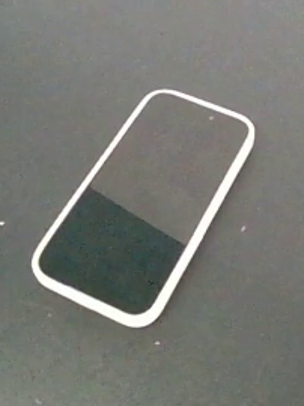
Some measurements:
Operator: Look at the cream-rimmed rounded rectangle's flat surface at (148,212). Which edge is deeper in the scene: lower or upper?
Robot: Upper.
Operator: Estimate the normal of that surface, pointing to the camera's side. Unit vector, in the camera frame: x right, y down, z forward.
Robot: (-0.05, -0.54, -0.84)
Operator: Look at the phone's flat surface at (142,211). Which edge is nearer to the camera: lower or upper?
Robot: Lower.
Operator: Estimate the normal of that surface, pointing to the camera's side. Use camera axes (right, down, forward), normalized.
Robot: (-0.05, -0.54, -0.84)
